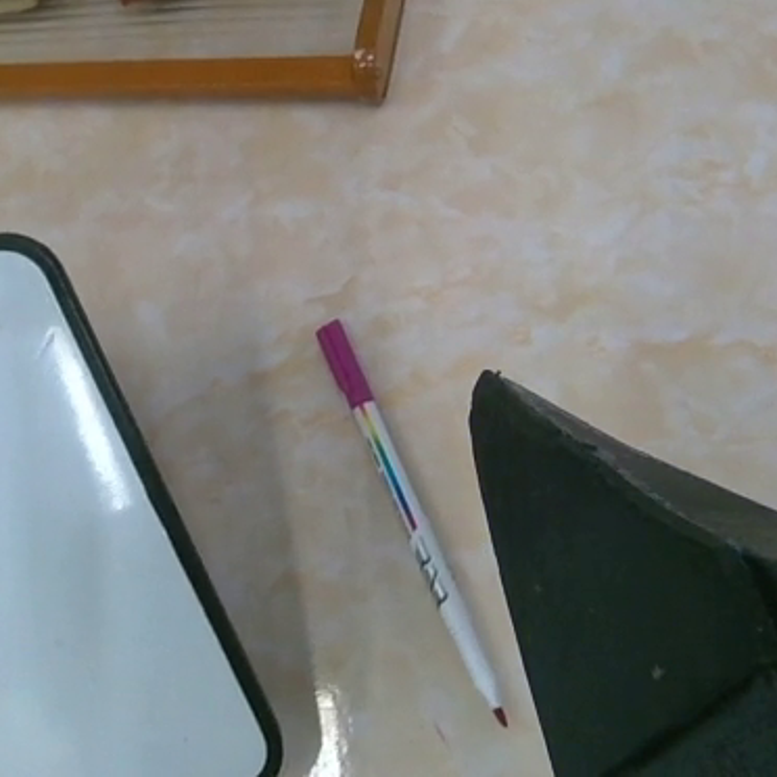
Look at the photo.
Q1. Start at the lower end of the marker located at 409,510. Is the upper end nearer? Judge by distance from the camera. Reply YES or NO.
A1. NO

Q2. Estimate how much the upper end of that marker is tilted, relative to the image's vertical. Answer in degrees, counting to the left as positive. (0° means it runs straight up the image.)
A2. 24

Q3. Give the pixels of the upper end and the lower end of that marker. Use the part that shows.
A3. 326,324 and 504,726

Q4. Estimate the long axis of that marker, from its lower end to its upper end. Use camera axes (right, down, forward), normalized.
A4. [-0.39, -0.86, 0.33]

